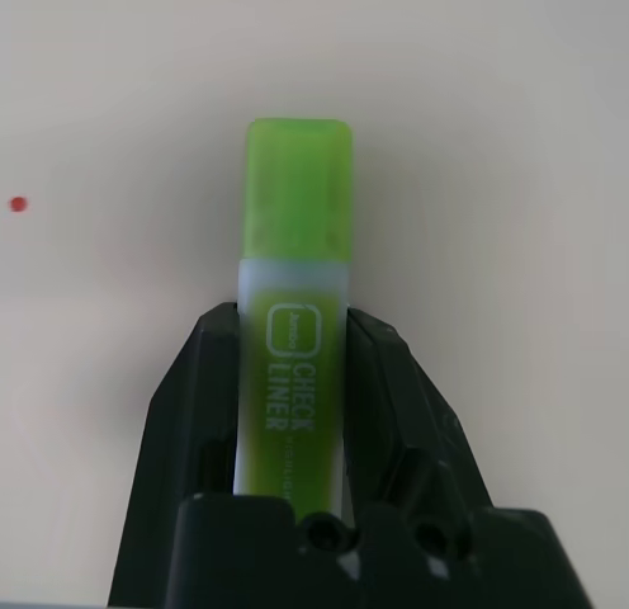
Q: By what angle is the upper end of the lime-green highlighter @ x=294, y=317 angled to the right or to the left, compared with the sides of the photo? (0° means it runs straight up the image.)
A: 2° right.
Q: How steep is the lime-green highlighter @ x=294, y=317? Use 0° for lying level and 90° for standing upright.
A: 2°.
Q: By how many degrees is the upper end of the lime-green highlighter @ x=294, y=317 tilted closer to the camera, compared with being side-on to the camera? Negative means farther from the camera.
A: -1
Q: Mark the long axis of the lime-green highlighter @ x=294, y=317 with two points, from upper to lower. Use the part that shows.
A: x=299, y=119 and x=287, y=519
